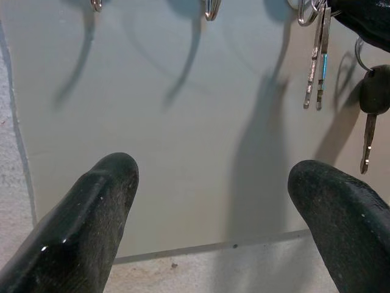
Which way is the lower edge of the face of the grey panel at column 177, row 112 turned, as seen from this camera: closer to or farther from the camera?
Farther.
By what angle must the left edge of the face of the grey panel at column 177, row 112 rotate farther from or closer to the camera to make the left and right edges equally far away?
Turn it 8° farther from the camera.
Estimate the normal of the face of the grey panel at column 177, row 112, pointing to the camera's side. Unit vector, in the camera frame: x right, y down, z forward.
(0.20, 0.31, -0.93)
